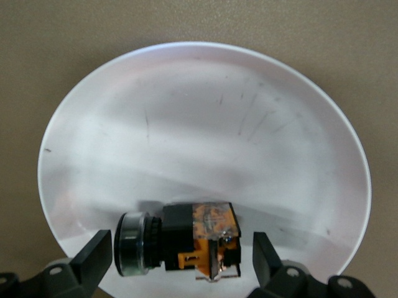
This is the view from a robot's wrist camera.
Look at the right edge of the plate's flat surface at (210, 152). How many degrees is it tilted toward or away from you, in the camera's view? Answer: Toward by 5 deg.
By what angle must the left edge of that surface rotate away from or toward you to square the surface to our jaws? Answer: Turn it toward me by 7 deg.
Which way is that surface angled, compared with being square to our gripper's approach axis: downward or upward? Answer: Down.
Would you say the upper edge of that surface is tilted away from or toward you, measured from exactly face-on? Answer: Toward.
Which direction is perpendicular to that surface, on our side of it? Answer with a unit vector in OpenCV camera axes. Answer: [-0.12, 0.39, -0.91]
